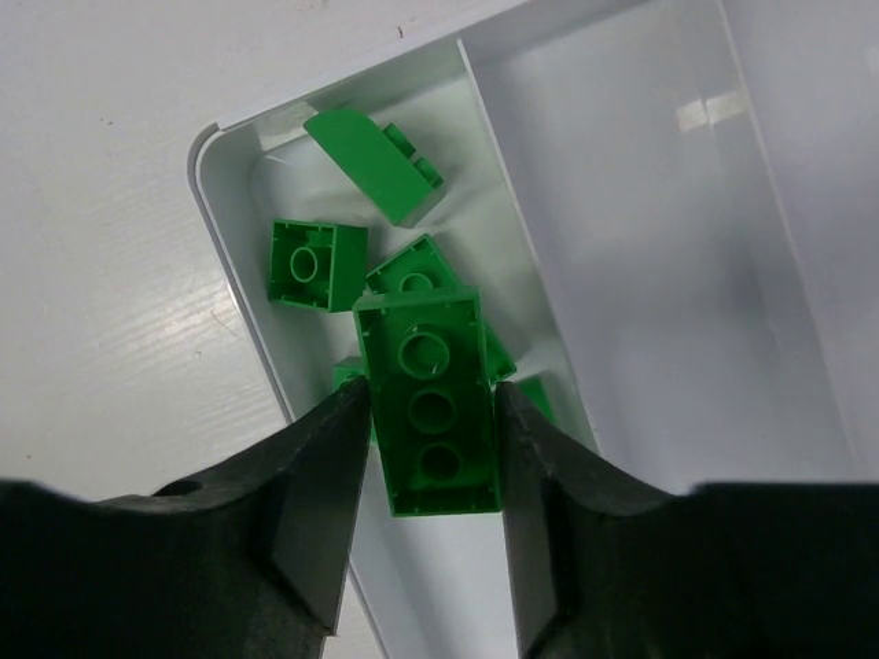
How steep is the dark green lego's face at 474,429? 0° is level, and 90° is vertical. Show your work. Normal (right, down, forward): [-0.06, 0.25, -0.97]
Up: [-0.14, 0.14, -0.98]
Result: 8°
